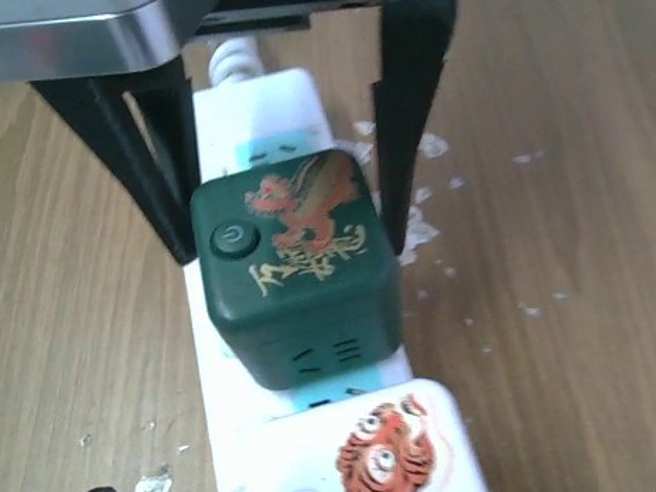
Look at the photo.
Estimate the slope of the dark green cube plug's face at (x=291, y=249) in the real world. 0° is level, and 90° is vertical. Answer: 1 degree
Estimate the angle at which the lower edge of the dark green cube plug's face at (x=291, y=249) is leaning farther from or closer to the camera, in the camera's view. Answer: 35 degrees closer to the camera
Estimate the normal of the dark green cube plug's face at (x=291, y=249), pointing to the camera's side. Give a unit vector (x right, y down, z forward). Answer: [-0.15, -0.57, -0.81]
